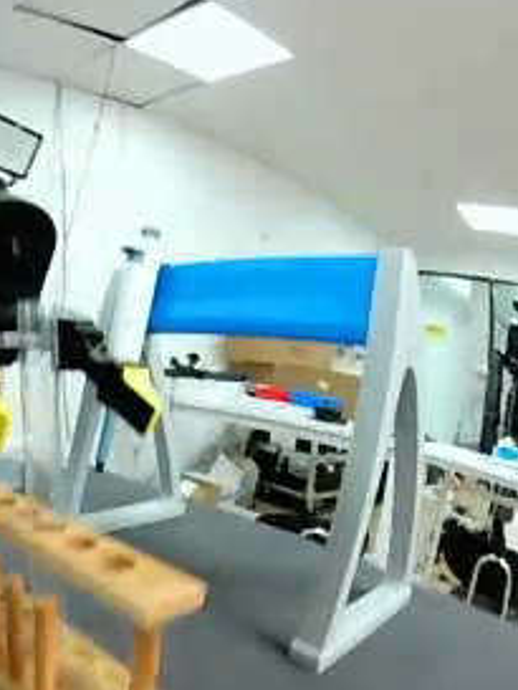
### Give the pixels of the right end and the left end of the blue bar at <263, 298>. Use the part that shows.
<379, 303> and <146, 301>

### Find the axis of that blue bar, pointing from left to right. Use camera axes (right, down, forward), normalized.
(0.80, 0.04, -0.60)

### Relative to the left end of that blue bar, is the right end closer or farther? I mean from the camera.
closer

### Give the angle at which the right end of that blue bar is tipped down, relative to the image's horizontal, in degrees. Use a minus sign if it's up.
1

